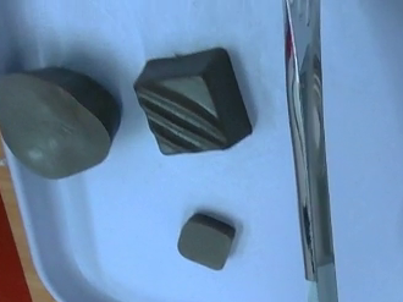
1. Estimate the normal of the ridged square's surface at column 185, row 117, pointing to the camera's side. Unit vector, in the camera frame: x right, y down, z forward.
[-0.30, 0.38, -0.88]
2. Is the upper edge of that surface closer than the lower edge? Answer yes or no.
yes
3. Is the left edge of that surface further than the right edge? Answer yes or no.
yes
